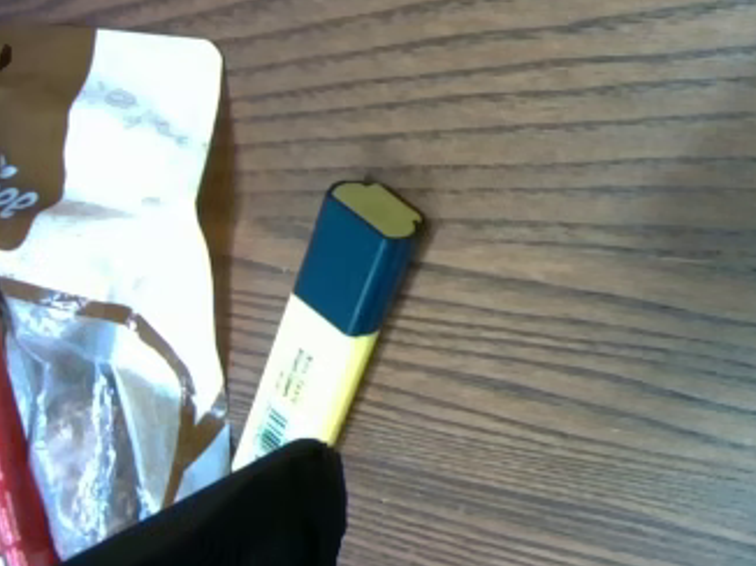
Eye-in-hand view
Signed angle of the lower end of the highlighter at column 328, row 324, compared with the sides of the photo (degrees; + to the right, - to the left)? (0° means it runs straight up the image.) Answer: -21
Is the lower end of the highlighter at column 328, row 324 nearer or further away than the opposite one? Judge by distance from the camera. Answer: further away
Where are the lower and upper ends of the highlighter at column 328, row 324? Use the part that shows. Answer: column 269, row 476 and column 382, row 186
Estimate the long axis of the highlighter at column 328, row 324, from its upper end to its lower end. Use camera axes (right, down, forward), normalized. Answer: (-0.27, 0.72, 0.64)
